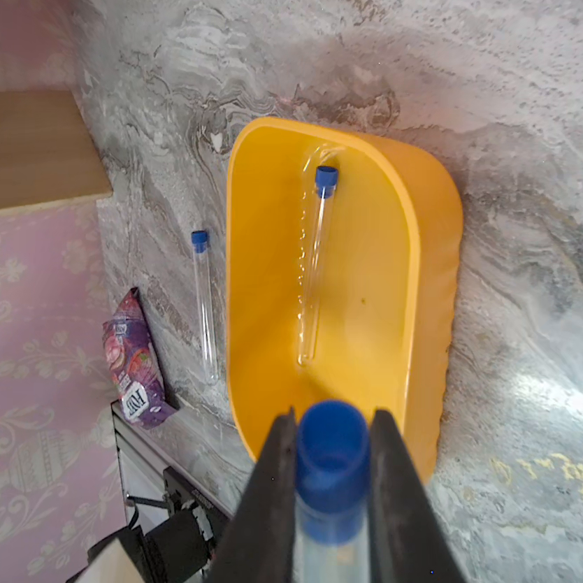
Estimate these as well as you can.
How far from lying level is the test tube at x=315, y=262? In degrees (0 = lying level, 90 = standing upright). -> 2°
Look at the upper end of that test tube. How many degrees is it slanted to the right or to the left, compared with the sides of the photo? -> 7° to the right
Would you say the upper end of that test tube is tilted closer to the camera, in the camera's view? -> yes
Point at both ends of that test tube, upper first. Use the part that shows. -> x=327, y=166 and x=303, y=366
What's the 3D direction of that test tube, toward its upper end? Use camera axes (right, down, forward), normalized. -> (0.09, -0.83, -0.55)
